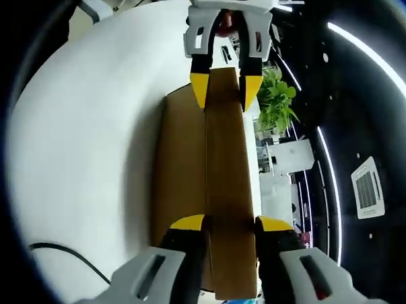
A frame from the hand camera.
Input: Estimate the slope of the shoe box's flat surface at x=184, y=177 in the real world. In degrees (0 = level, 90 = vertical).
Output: 86 degrees
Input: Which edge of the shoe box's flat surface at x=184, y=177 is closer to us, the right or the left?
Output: the right edge
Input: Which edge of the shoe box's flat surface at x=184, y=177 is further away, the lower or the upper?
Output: the upper edge
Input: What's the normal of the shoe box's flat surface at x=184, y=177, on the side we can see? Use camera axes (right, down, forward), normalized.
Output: x=-0.58, y=-0.35, z=-0.73
